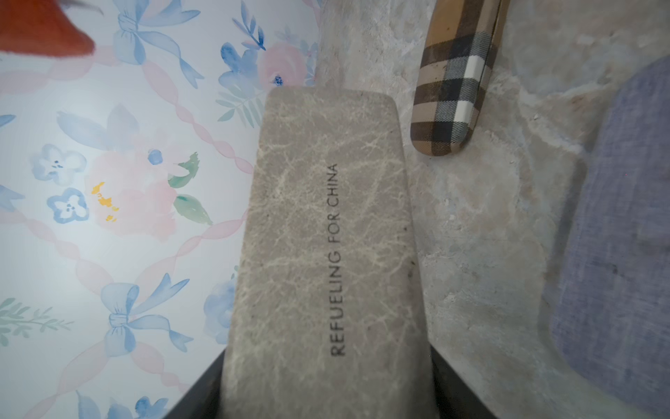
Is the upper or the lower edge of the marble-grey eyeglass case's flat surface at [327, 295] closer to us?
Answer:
Lower.
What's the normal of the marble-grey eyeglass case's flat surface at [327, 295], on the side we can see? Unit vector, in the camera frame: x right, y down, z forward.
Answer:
(0.01, -0.50, -0.87)
